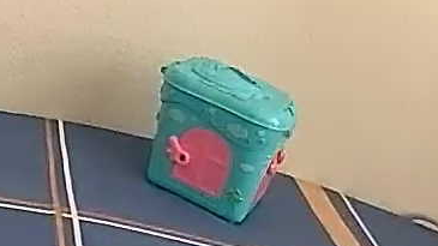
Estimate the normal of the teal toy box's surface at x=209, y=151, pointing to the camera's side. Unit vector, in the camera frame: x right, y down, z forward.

[-0.29, 0.29, -0.91]

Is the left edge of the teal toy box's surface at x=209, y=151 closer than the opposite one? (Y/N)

N

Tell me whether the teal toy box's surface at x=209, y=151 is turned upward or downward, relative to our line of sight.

down

